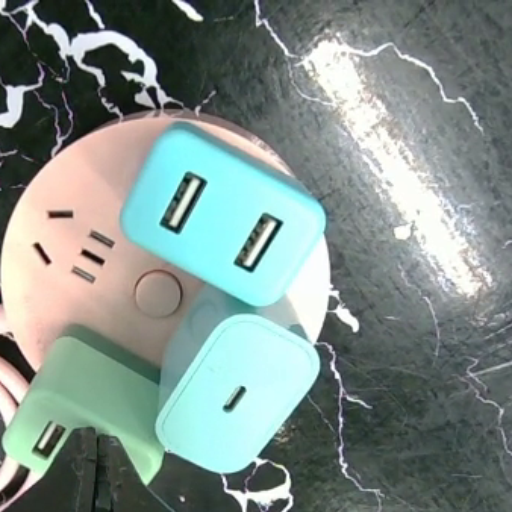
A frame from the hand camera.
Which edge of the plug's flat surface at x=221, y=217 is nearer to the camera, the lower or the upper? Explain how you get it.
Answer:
Normal (right, down, forward): [0.11, 0.22, -0.97]
Result: The upper edge
